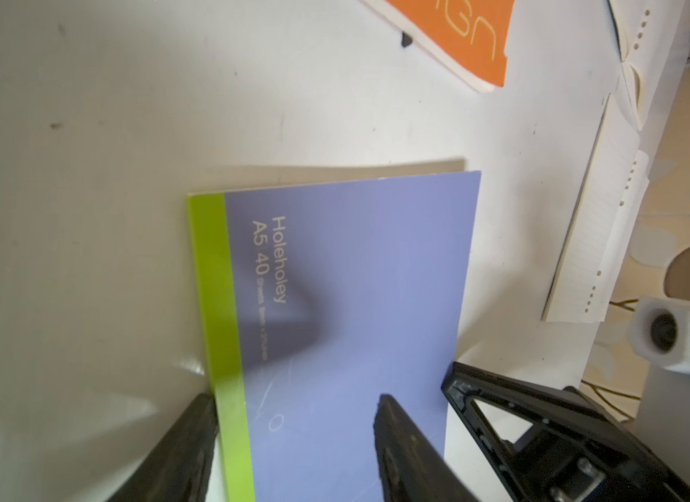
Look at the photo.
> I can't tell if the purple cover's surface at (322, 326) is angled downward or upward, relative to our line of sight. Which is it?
Down
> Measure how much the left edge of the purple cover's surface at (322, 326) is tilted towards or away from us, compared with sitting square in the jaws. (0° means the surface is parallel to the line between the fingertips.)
30 degrees towards
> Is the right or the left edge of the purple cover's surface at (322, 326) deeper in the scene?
Right
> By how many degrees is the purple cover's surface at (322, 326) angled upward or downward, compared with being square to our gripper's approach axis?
12 degrees up
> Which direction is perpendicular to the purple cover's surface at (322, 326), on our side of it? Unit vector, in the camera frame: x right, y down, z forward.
x=0.64, y=0.22, z=-0.74
